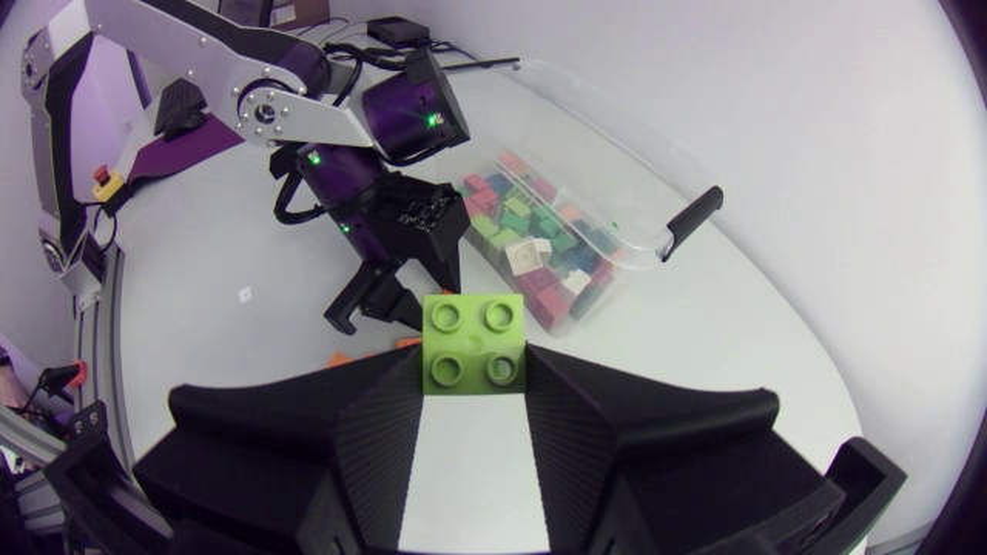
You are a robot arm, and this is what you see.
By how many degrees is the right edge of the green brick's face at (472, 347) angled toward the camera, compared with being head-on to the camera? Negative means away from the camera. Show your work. Normal (right, down, forward): (0.06, -0.21, -0.98)
Result: 0
